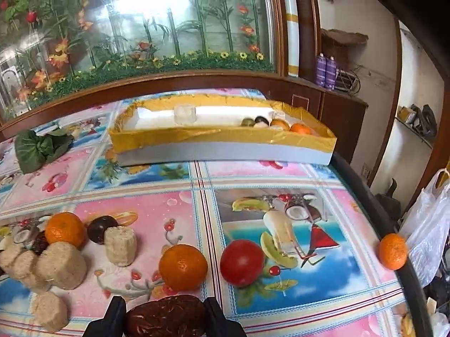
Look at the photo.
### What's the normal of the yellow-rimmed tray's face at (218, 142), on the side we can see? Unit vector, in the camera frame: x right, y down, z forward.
x=0.15, y=0.64, z=-0.75

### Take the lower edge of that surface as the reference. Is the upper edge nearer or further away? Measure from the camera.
Nearer

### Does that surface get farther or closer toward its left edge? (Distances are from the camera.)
Closer

